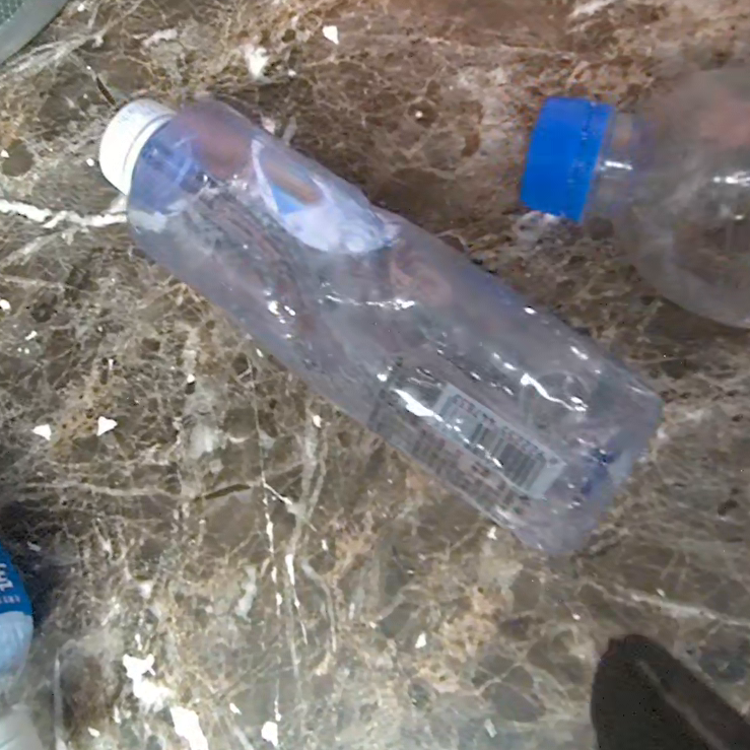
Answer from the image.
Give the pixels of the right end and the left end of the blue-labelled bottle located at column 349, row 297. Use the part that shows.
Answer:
column 619, row 489 and column 108, row 126
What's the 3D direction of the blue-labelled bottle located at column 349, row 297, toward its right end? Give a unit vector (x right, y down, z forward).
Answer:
[0.80, 0.57, -0.19]
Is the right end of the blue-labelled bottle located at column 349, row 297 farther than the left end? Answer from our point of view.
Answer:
nope
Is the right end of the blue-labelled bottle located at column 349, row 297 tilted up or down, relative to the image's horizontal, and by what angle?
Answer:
down by 35°
